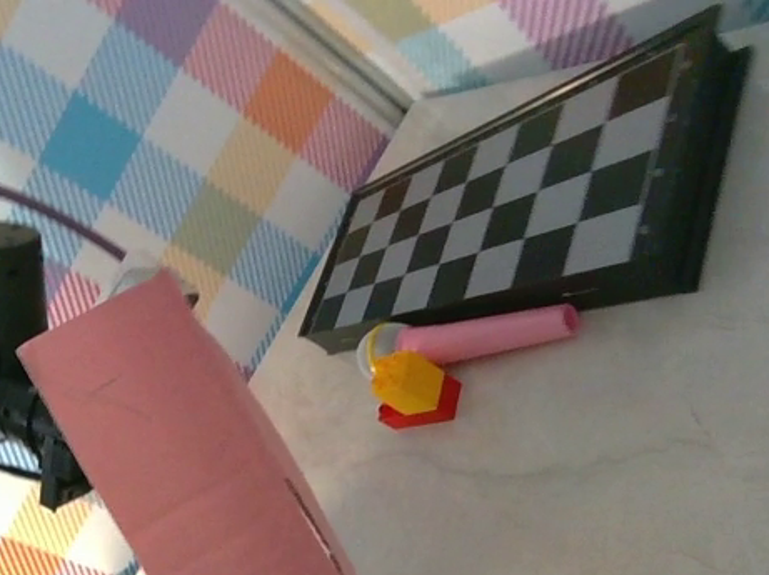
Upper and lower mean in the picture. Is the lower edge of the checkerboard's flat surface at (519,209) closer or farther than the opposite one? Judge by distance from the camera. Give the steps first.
Normal (right, down, forward): x=-0.71, y=-0.50, z=-0.50
Result: closer
